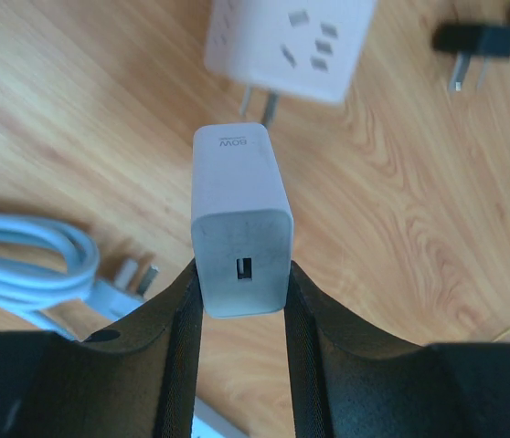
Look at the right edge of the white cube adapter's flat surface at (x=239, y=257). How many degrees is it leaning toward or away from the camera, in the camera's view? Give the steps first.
Normal (right, down, forward): x=0.08, y=0.41, z=-0.91
Result: 2° away from the camera

